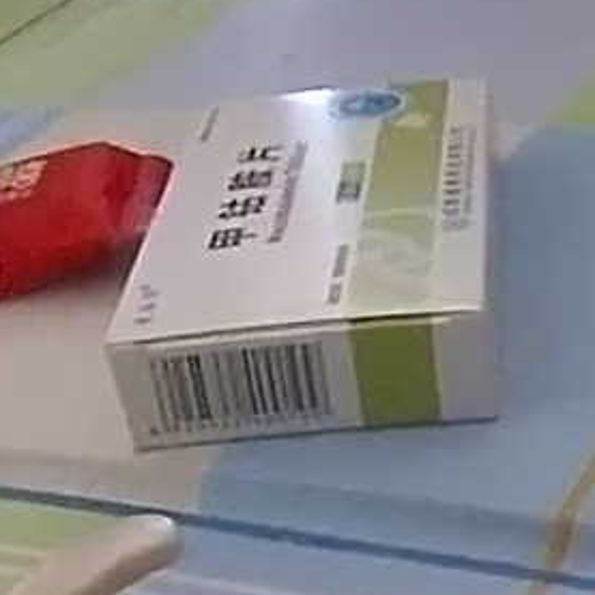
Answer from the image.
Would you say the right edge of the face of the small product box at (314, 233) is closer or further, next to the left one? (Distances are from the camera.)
Closer.
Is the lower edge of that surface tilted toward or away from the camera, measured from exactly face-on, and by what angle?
Toward the camera by 63 degrees.
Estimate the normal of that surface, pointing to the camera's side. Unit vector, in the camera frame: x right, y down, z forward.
[-0.15, -0.86, -0.48]
